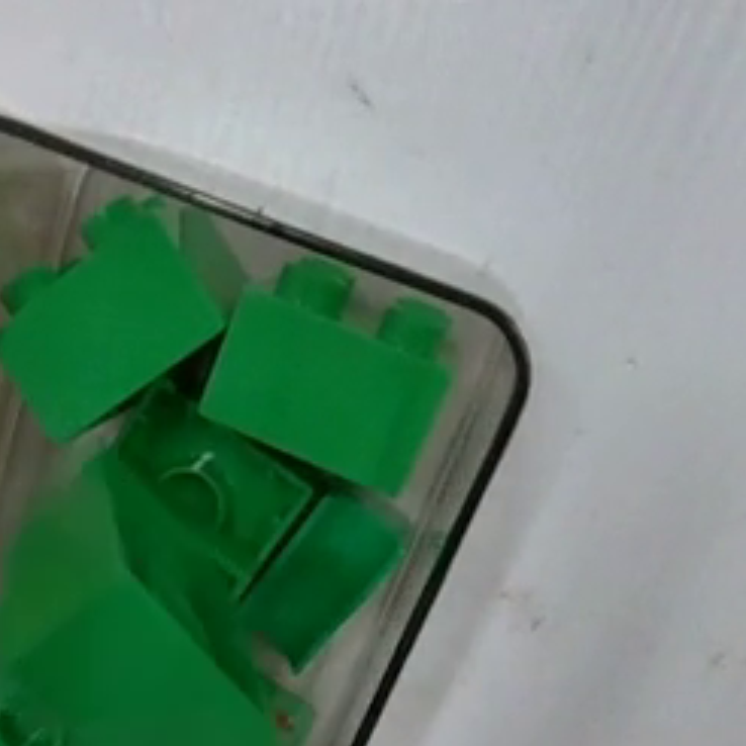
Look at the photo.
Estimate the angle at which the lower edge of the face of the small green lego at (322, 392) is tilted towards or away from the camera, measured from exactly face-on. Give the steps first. Normal (right, down, forward): [-0.05, 0.11, -0.99]
Result: Away from the camera by 7 degrees
